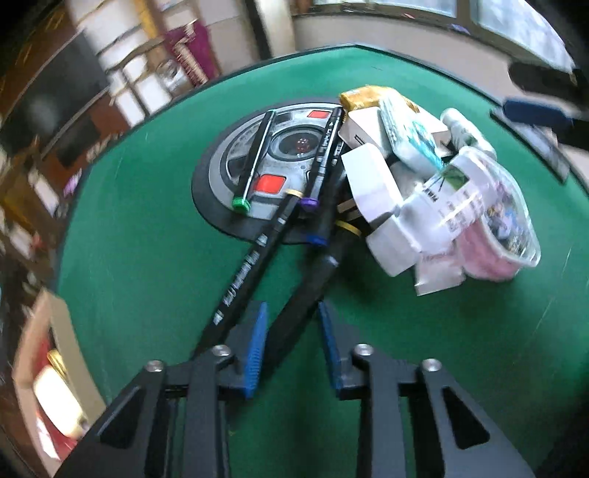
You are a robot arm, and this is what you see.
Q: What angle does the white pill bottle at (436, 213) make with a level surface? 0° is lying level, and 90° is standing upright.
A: 35°
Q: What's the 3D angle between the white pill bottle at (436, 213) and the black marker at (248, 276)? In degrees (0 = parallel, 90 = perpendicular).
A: 52°
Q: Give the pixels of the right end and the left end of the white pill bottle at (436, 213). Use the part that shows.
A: (490, 160) and (378, 262)
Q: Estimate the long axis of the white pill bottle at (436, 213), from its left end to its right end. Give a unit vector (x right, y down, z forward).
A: x=0.64, y=-0.63, z=-0.43
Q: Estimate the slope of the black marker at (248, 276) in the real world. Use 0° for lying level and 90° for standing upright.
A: 1°
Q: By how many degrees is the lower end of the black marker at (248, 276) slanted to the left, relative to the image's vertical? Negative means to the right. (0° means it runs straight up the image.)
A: 31
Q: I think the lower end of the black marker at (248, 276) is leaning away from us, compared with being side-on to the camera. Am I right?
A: nope
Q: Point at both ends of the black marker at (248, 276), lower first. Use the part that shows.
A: (199, 361) and (299, 192)
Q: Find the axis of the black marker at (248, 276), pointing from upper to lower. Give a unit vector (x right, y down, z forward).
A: x=-0.45, y=0.80, z=-0.41
